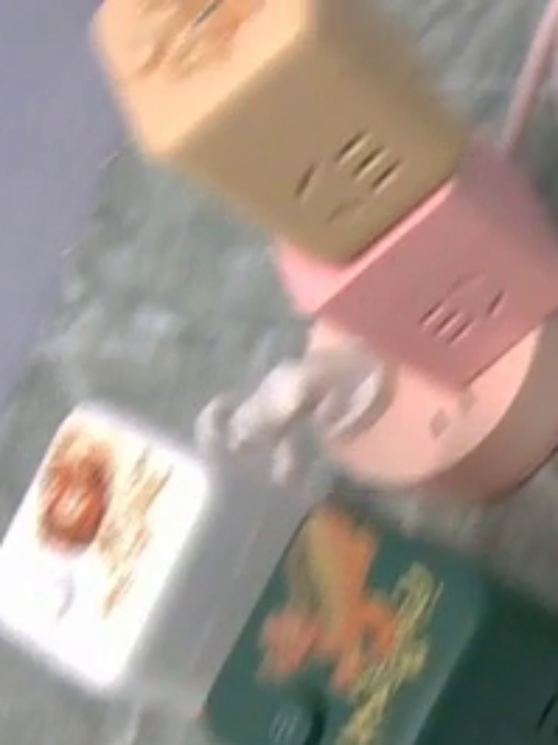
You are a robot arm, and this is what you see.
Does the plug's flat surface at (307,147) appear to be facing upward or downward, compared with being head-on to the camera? Downward.
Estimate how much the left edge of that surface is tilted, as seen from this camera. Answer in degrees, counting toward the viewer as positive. 16
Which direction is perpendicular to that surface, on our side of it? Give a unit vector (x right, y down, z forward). (0.23, 0.68, -0.70)
